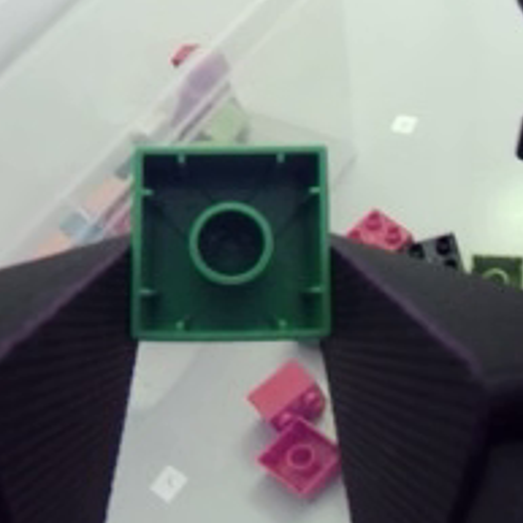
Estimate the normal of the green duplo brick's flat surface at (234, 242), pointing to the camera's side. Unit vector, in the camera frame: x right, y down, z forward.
x=0.08, y=0.09, z=-0.99
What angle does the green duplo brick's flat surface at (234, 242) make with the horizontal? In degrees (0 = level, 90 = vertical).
43°
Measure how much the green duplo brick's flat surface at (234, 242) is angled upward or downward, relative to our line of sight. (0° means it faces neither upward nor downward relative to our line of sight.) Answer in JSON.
{"direction": "down", "degrees": 3}
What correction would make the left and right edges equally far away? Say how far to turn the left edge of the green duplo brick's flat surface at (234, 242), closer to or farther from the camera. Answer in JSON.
{"turn": "farther", "degrees": 2}
